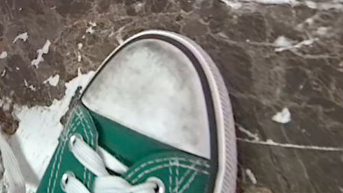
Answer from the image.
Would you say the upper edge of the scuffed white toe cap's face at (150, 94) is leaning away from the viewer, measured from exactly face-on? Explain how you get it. Normal (right, down, forward): [-0.20, -0.29, -0.94]
Result: yes
